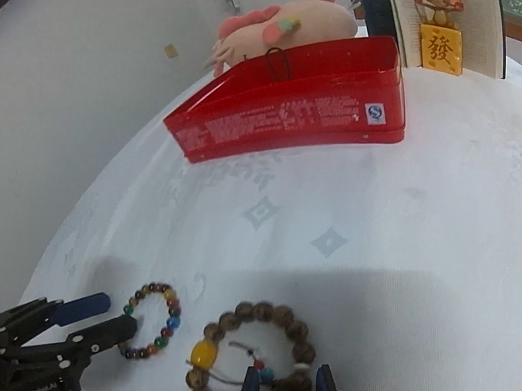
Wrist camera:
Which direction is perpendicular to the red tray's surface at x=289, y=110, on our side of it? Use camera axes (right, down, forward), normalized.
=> x=-0.35, y=0.64, z=-0.68
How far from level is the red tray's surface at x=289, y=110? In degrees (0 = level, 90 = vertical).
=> 88 deg.
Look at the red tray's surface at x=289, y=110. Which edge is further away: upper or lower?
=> The lower edge.
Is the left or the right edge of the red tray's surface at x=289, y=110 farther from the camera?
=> The left edge.
